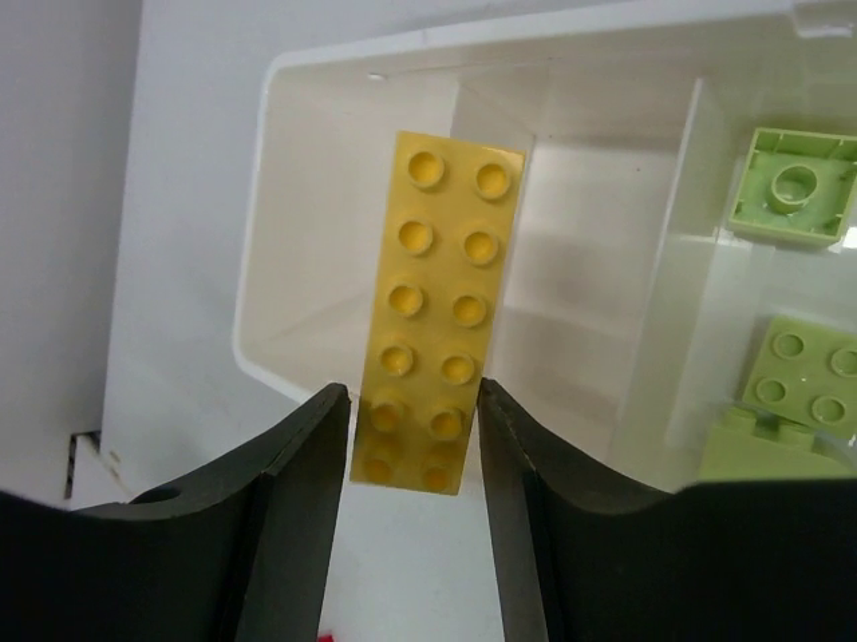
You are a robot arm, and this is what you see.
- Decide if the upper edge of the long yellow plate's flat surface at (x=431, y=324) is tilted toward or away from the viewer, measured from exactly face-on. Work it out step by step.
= Normal (right, down, forward): (0.02, 0.20, -0.98)
Result: Toward the viewer
